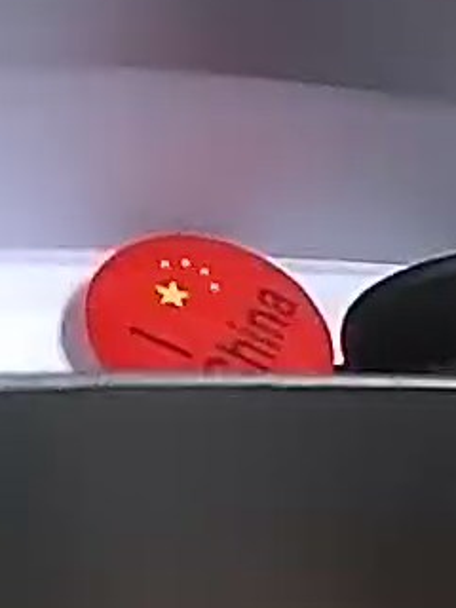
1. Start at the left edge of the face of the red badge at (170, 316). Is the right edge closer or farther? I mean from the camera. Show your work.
Normal (right, down, forward): [0.28, -0.67, -0.69]
Result: Farther.
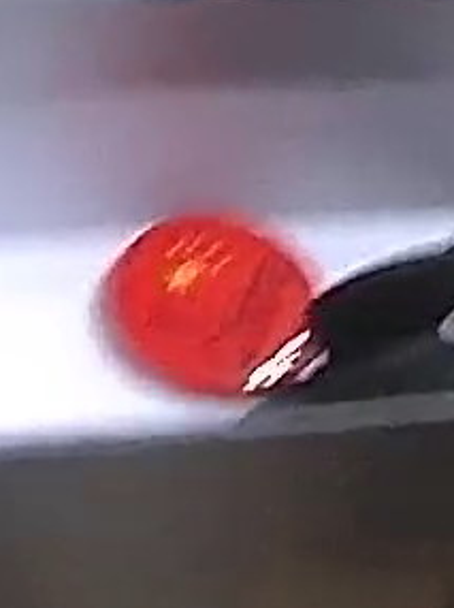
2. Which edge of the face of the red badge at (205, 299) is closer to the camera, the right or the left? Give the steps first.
Normal (right, down, forward): [0.16, -0.53, -0.83]
Result: Left.
